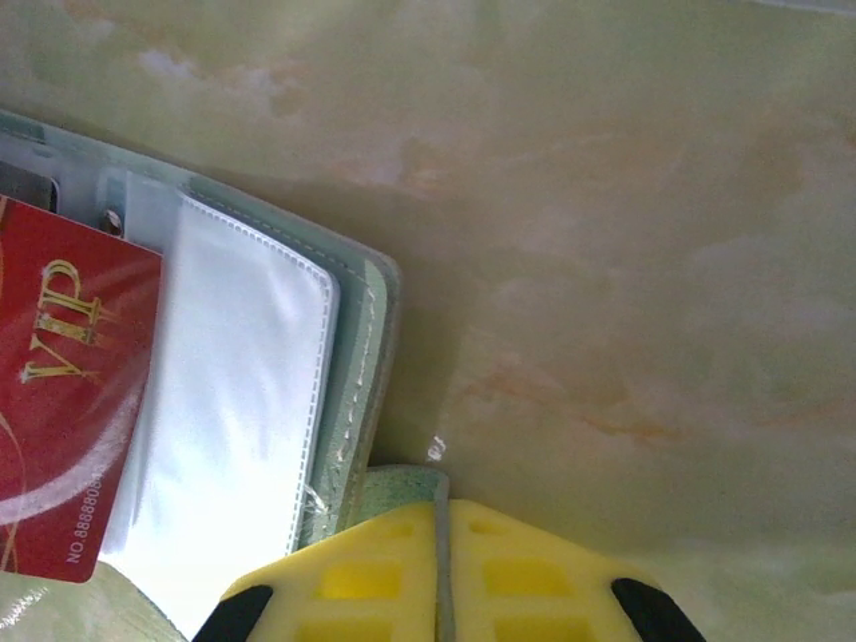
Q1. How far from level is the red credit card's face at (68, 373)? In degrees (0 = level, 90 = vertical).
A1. 37 degrees.

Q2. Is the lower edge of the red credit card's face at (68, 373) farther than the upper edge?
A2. Yes.

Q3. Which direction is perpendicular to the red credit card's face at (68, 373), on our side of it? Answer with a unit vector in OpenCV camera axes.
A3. x=0.22, y=0.29, z=-0.93

